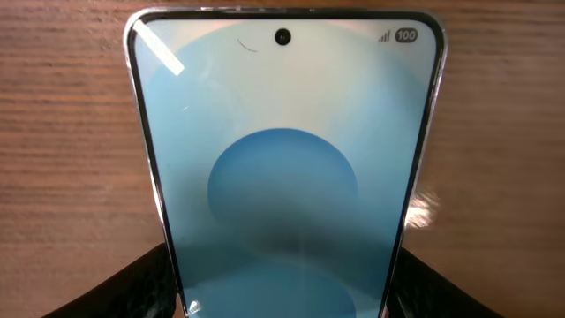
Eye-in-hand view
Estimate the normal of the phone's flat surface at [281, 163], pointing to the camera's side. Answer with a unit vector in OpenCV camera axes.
[-0.02, 0.39, -0.92]
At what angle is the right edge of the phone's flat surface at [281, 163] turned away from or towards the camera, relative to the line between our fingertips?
1 degree towards
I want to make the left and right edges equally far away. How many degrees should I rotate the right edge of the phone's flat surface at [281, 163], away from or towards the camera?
turn it 2 degrees away from the camera
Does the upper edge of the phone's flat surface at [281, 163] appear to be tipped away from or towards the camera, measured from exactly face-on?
towards
